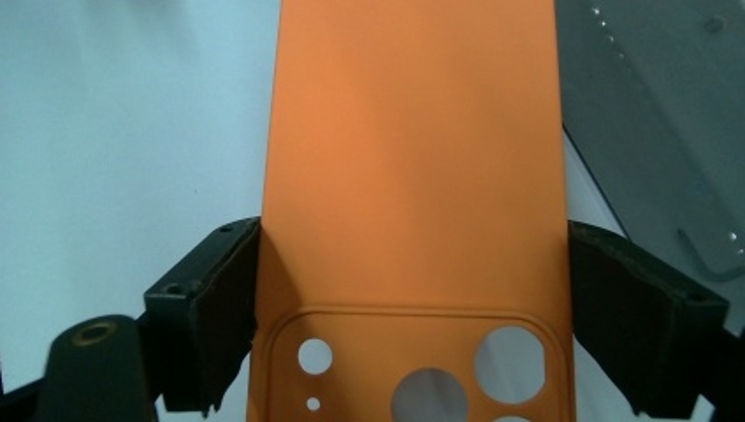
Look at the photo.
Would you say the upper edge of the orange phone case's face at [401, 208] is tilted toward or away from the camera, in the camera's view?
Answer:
Away.
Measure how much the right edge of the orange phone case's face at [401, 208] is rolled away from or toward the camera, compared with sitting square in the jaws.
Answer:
1 degree toward.
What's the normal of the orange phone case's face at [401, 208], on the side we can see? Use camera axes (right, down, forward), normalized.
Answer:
(-0.01, -0.20, -0.98)
